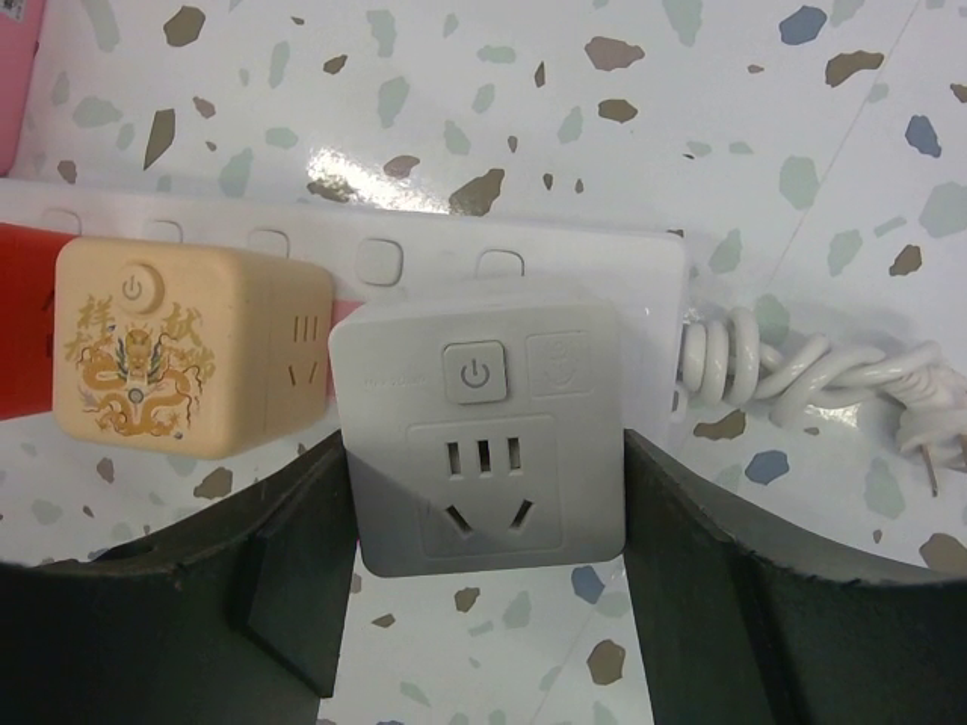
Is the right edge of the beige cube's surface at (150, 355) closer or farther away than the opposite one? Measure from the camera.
closer
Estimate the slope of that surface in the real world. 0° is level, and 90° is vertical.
0 degrees
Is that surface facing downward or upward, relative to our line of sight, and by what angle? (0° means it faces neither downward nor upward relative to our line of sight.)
downward by 4 degrees
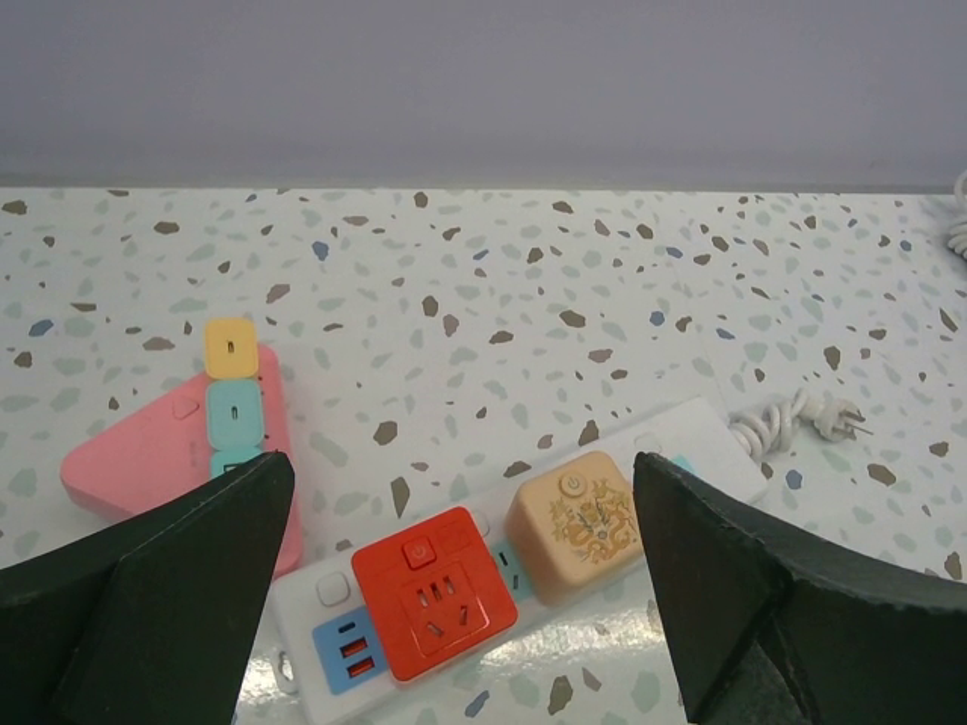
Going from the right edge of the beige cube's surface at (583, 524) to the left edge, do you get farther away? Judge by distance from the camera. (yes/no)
no
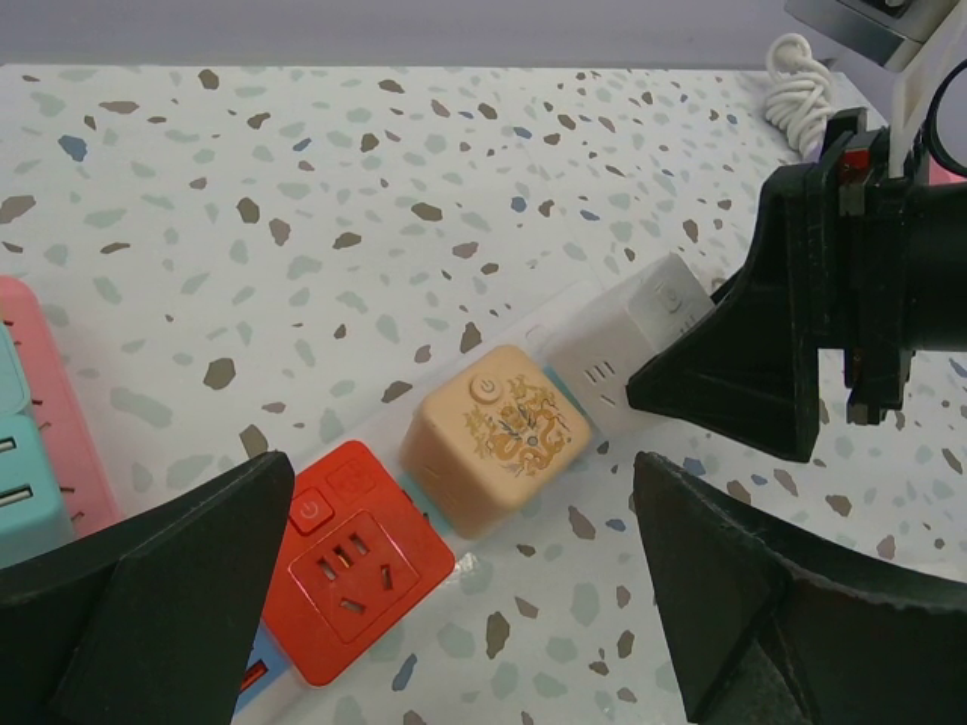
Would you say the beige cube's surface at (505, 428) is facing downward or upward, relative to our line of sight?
upward
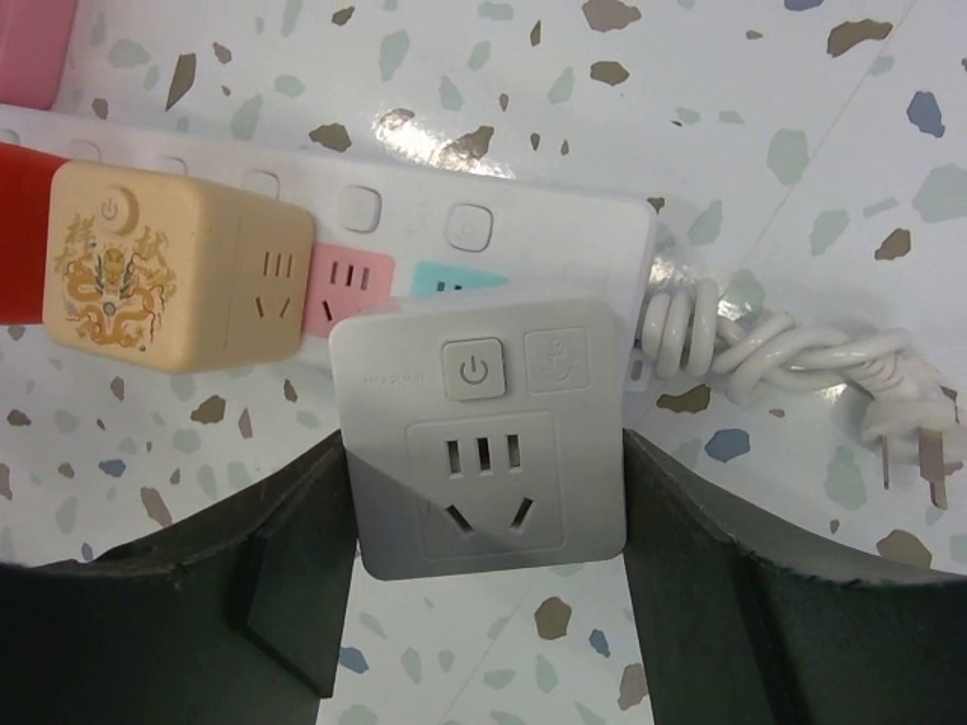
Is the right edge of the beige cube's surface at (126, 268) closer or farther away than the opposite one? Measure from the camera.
closer
